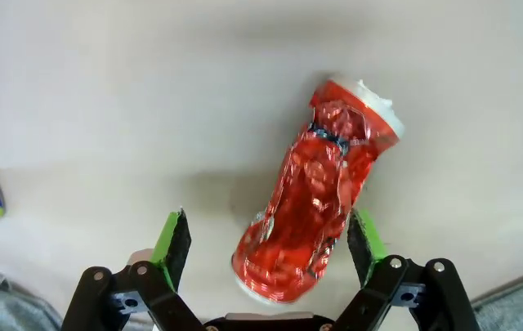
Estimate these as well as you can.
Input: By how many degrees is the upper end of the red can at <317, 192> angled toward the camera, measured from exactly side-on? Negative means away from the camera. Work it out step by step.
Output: Ends: upper <366, 84>; lower <261, 297>
Axis, lower to upper (right, down, forward): (0.40, -0.90, -0.19)
Result: 13
